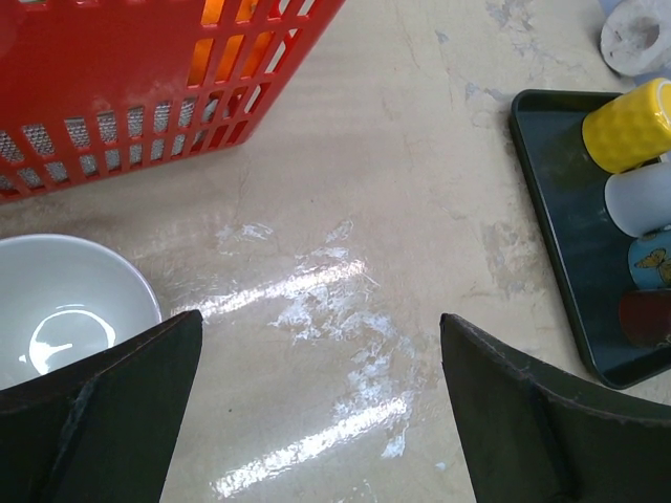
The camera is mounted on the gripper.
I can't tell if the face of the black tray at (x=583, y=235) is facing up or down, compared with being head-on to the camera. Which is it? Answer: up
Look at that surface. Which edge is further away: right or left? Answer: the right edge
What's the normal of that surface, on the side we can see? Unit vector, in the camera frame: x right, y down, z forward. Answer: [0.35, -0.24, -0.90]
